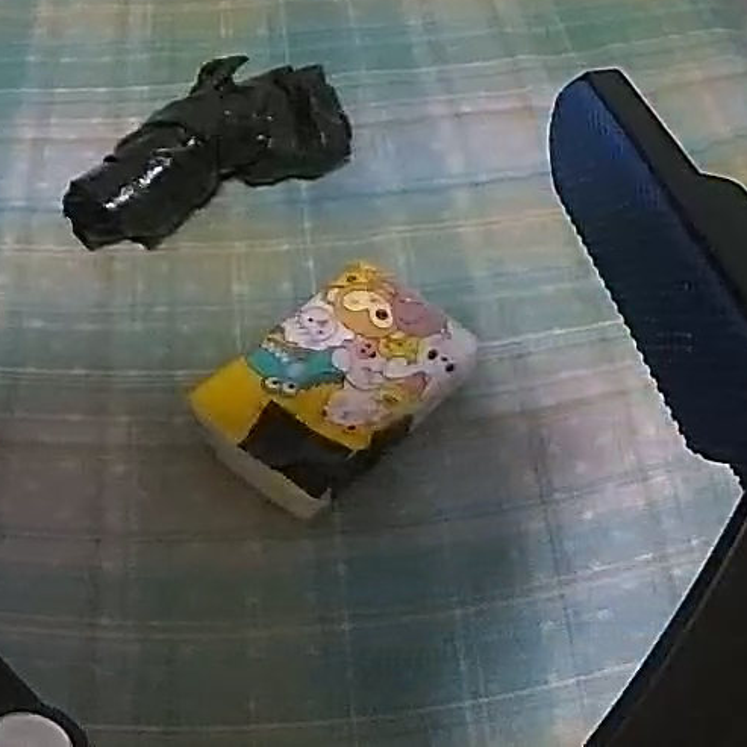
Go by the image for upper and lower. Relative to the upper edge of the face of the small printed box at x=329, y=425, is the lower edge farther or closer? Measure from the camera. Closer
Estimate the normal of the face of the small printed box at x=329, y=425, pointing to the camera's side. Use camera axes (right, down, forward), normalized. (0.09, -0.43, -0.90)
